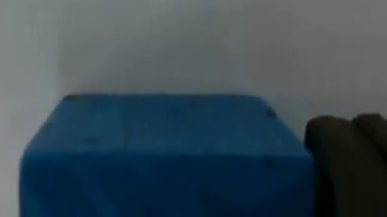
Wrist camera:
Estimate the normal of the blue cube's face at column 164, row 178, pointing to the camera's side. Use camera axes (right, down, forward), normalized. x=0.05, y=0.10, z=-0.99
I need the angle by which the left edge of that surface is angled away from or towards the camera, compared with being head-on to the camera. 0 deg
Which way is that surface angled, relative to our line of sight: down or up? Down
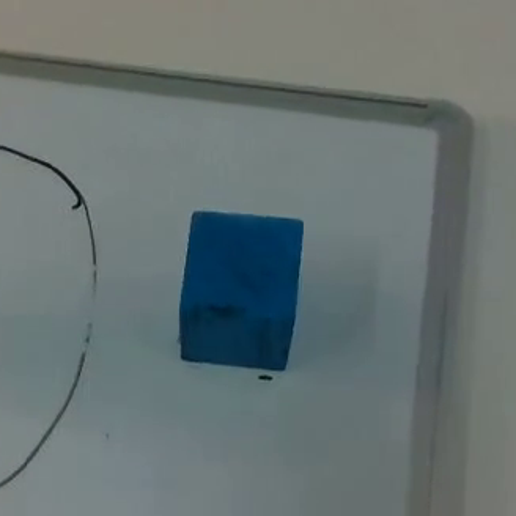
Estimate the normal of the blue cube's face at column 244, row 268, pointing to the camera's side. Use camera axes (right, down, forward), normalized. x=0.04, y=-0.52, z=-0.86
